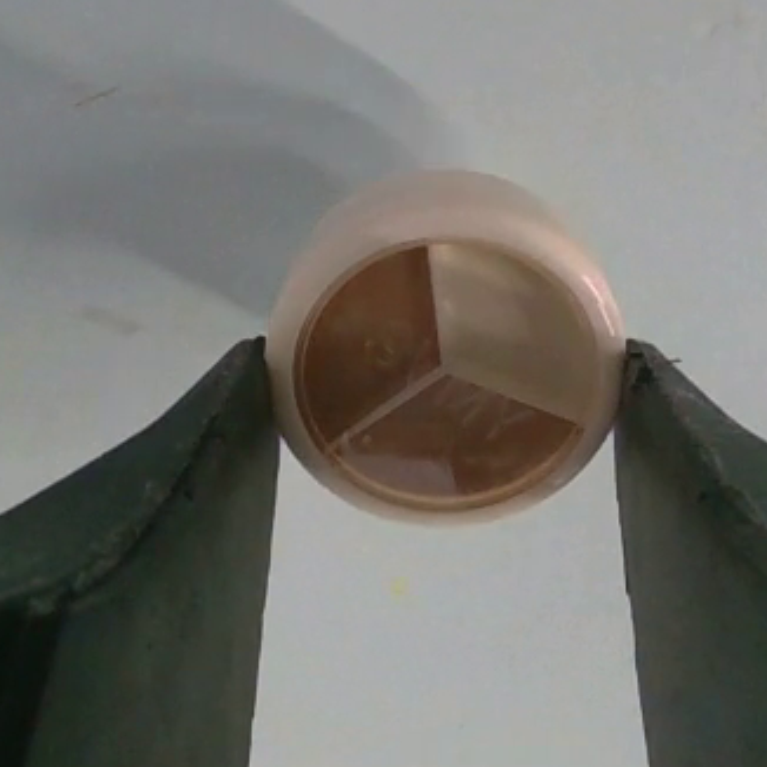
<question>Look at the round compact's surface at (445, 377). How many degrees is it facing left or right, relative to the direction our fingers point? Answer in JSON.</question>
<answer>{"direction": "right", "degrees": 1}</answer>
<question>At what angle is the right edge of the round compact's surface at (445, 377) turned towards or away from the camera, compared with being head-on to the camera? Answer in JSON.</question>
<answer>{"direction": "none", "degrees": 0}</answer>
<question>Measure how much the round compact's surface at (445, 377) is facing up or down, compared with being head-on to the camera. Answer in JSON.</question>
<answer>{"direction": "down", "degrees": 17}</answer>
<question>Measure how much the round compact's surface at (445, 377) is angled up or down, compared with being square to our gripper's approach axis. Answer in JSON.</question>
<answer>{"direction": "up", "degrees": 41}</answer>
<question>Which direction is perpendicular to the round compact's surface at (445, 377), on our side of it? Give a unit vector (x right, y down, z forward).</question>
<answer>[-0.07, 0.30, -0.95]</answer>
